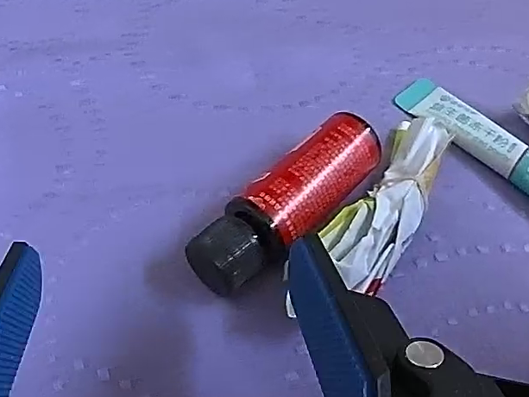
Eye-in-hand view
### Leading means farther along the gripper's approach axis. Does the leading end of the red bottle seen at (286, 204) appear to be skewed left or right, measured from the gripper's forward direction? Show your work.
Ends: right (368, 124); left (201, 281)
Axis, left to right (right, down, forward): [0.68, -0.61, 0.40]
Fingers: [-0.19, -0.40, 0.90]
Result: right

